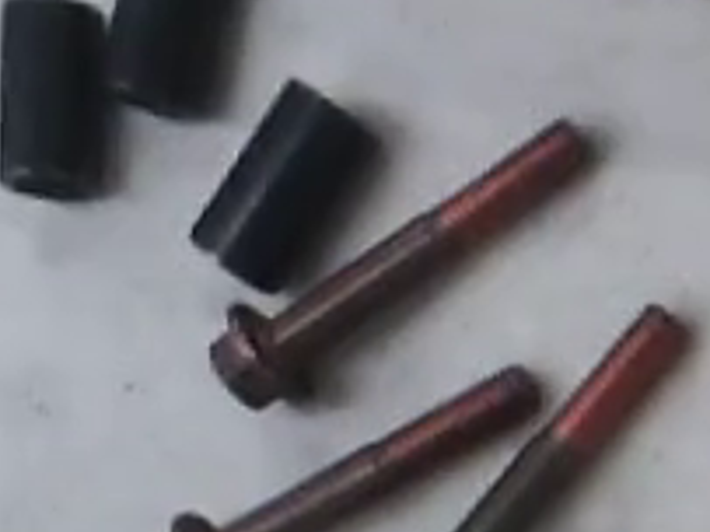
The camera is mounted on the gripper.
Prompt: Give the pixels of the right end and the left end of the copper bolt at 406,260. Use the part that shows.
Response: 587,136 and 225,383

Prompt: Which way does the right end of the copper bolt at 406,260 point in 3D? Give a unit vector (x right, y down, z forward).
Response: [0.80, -0.55, -0.24]

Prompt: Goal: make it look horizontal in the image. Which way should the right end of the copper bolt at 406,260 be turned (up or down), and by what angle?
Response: turn it down by 34°

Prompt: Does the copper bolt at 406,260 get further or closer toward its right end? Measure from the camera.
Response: closer

